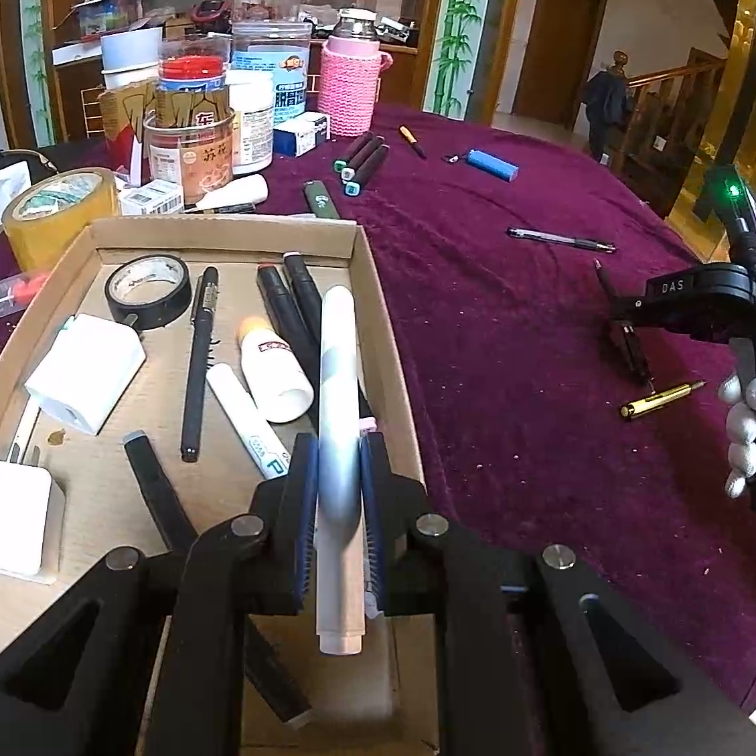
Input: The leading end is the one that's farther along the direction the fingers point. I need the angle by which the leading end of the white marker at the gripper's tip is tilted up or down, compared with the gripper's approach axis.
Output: up by 35°
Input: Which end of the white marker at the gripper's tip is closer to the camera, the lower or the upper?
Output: the lower end
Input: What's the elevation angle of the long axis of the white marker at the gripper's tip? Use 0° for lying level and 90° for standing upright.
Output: 5°
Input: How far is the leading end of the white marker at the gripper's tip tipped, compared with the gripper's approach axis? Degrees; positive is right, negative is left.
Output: -1
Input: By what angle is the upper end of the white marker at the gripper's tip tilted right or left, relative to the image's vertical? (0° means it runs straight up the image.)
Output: left by 1°
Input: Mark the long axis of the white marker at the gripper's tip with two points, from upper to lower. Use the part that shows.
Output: [337, 285] and [342, 656]
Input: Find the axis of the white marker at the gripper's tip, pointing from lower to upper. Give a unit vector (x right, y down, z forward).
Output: (-0.07, -0.83, 0.55)
